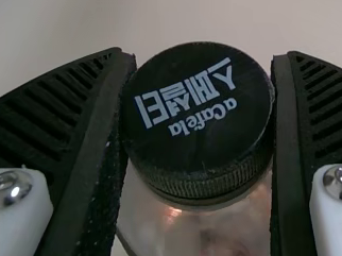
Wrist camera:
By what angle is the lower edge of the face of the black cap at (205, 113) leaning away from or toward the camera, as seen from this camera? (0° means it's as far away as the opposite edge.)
26 deg toward
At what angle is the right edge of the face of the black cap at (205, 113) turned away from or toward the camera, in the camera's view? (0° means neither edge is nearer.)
6 deg toward
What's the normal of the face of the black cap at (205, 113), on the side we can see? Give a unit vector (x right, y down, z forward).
x=-0.17, y=-0.41, z=-0.90
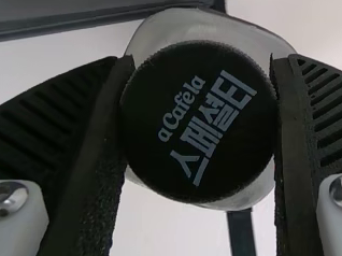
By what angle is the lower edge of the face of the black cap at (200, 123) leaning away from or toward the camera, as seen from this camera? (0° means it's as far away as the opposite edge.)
14 deg away
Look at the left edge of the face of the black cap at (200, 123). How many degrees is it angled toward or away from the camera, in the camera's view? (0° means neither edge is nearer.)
6 deg away
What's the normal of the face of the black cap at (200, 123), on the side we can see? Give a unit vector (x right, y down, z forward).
x=-0.17, y=0.25, z=-0.95
